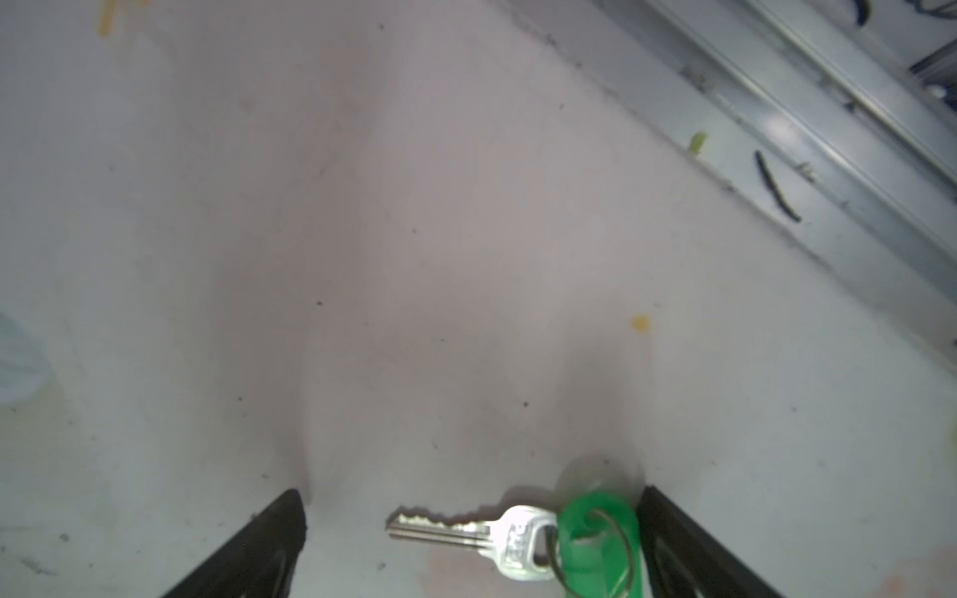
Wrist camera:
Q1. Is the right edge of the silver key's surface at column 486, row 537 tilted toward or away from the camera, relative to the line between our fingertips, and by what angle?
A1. toward the camera by 5°

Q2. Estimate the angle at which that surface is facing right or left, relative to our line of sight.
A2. left by 2°

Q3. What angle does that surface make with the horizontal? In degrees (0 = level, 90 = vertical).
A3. 2°

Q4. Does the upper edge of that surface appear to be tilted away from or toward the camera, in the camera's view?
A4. toward the camera

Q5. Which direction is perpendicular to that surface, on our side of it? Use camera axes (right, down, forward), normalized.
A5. (-0.04, 0.12, -0.99)

